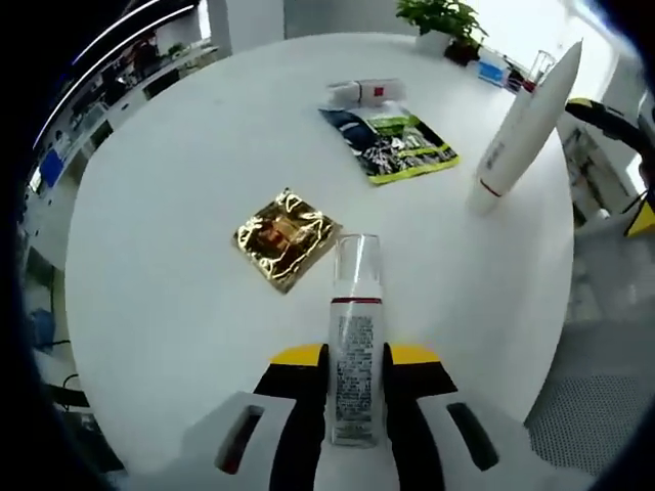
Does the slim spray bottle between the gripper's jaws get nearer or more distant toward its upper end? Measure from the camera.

more distant

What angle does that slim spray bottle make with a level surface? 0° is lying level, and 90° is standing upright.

8°

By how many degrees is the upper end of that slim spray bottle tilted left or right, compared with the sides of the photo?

right by 1°

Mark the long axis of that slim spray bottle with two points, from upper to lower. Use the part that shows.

[358, 233] and [353, 448]

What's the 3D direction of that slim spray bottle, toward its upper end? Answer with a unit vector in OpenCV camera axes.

x=0.09, y=-0.82, z=0.56

